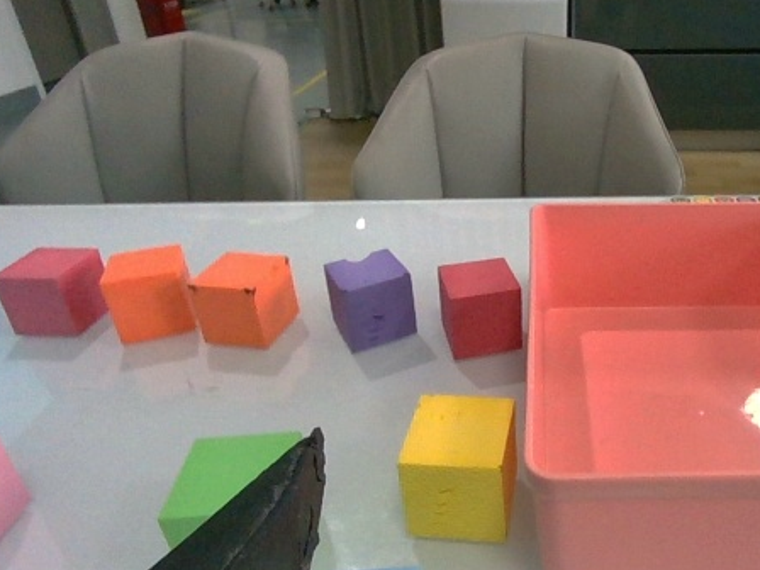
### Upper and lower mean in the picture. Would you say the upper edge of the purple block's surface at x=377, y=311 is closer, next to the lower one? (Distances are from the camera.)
yep

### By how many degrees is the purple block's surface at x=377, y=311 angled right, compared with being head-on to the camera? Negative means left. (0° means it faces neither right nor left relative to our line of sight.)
22

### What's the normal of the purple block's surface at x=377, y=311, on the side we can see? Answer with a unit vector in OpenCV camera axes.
x=0.33, y=0.44, z=-0.83

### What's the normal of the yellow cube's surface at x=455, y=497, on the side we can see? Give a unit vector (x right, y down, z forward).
x=-0.29, y=0.48, z=-0.82

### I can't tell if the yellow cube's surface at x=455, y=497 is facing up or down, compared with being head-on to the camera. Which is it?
down

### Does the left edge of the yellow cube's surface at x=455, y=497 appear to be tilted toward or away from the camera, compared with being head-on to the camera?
away

